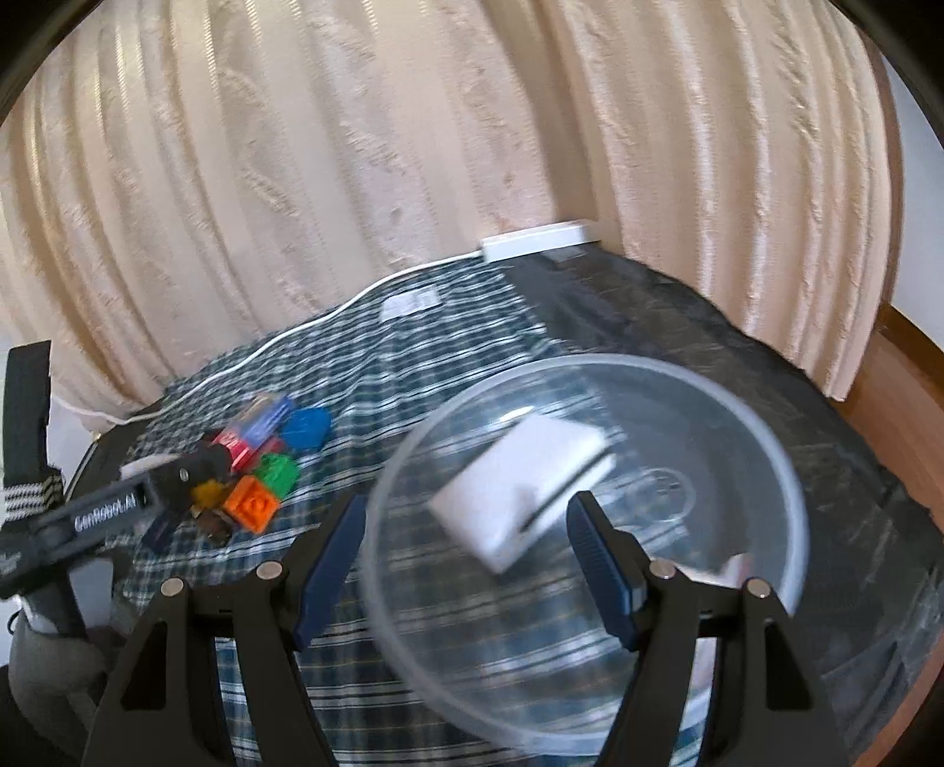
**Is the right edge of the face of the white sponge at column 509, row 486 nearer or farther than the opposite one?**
Nearer

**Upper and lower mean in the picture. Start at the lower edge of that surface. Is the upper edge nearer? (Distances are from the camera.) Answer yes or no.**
No

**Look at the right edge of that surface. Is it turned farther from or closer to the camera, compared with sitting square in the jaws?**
Closer

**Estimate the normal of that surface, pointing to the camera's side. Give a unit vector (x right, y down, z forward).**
x=-0.31, y=-0.80, z=-0.52

